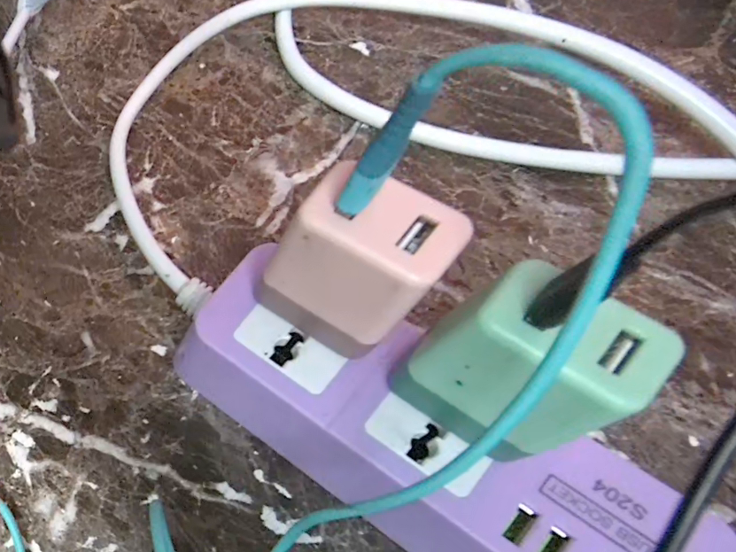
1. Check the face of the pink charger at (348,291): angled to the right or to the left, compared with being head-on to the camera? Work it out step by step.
Normal (right, down, forward): [-0.42, 0.66, -0.62]
Result: To the left.
